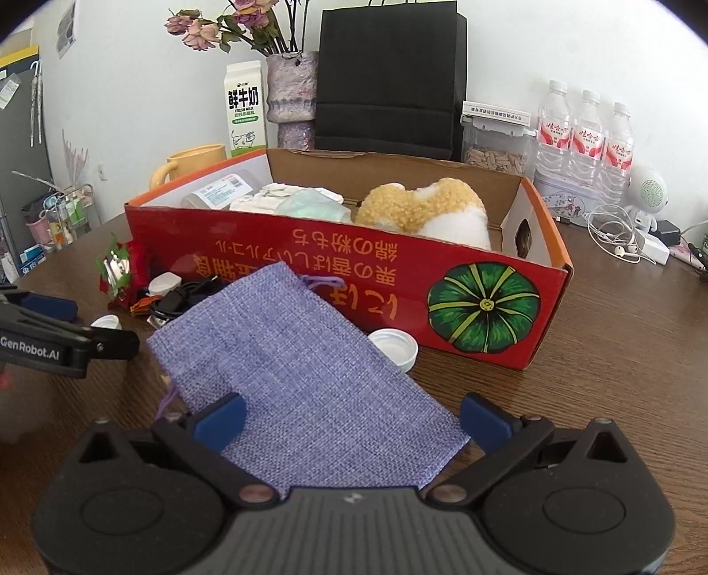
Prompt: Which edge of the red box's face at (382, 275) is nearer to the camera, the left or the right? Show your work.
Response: Normal (right, down, forward): (-0.36, 0.53, -0.77)
Result: right

